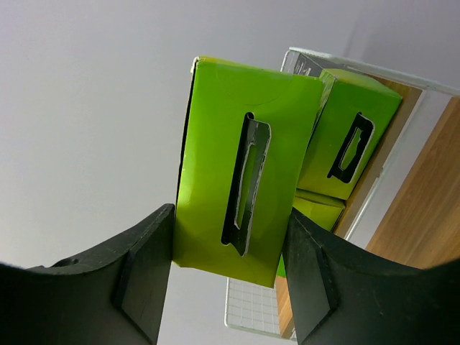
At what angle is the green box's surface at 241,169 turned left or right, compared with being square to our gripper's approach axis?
left by 5°
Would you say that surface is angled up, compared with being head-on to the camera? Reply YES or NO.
NO
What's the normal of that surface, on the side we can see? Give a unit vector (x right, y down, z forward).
x=-0.06, y=0.22, z=-0.97
